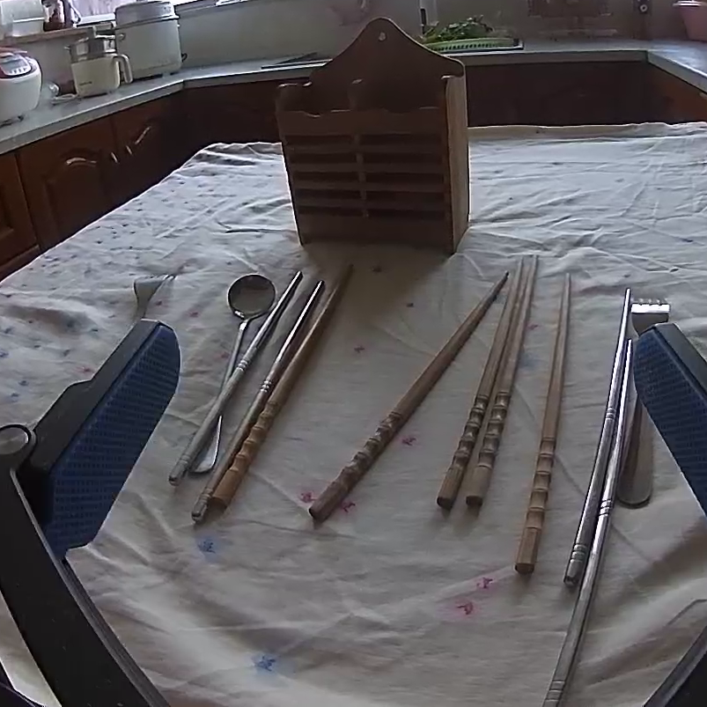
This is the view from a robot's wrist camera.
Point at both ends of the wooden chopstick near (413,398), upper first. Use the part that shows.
(507,271) and (312,518)
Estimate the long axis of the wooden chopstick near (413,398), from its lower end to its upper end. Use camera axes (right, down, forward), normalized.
(0.54, -0.53, 0.65)
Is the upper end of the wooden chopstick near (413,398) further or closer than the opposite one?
further
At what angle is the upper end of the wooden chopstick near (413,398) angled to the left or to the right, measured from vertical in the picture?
to the right by 38°
